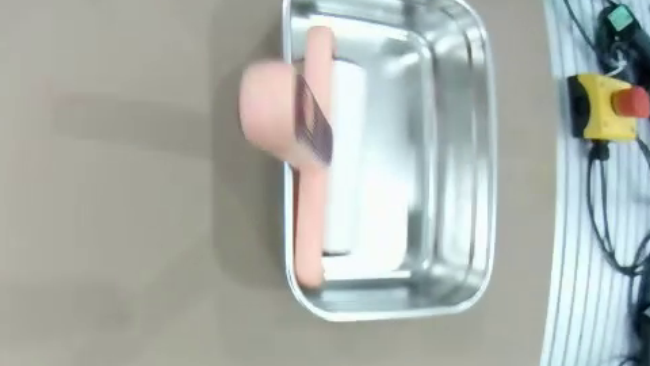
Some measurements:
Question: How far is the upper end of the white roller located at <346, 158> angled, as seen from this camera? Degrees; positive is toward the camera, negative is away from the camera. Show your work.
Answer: Ends: upper <350, 60>; lower <339, 255>
Axis, lower to upper (right, down, forward): (0.07, -1.00, 0.06)
Result: -7

